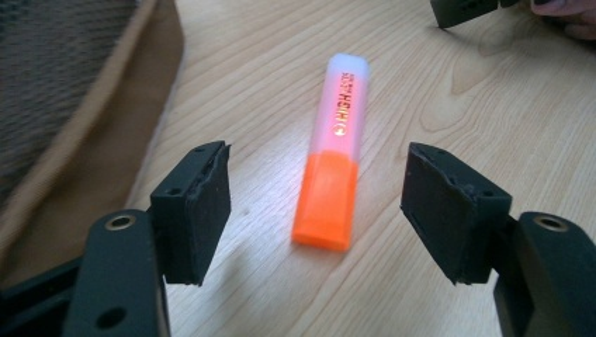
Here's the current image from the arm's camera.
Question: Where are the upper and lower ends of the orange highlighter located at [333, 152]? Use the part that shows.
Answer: [349, 54] and [318, 247]

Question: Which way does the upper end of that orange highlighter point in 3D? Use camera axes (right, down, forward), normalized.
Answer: (0.19, -0.80, 0.56)

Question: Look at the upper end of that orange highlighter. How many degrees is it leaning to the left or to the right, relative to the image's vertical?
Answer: right by 9 degrees

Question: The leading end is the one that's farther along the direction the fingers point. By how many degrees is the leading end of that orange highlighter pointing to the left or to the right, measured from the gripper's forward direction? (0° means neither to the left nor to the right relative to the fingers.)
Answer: right by 14 degrees

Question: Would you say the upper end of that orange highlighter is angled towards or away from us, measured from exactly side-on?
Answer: away

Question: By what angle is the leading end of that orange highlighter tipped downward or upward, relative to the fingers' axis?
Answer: up by 38 degrees

